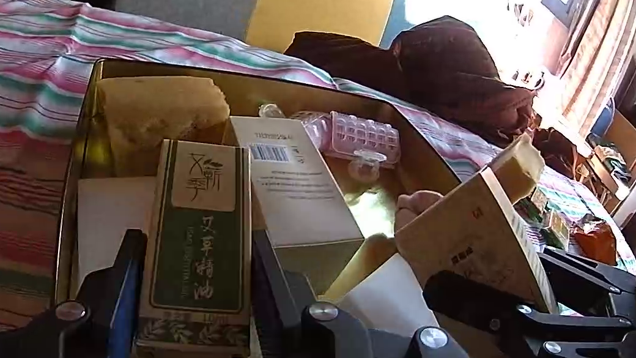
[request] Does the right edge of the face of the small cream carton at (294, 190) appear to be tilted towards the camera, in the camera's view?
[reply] No
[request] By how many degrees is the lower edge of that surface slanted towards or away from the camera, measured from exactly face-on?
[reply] Towards by 48°
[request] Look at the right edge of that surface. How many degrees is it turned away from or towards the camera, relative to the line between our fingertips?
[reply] Away by 10°
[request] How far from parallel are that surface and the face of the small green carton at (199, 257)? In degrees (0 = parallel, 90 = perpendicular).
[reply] 16°
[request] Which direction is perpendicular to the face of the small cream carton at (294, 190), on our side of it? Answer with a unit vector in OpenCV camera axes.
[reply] x=0.37, y=-0.72, z=-0.59
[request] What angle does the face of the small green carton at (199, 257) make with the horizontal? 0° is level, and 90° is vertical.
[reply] 18°
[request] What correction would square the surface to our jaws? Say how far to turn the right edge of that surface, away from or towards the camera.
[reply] Turn it towards the camera by 3°
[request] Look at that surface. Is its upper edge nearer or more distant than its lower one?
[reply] More distant
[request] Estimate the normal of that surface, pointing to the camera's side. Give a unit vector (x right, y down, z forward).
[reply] x=0.33, y=-0.53, z=-0.78
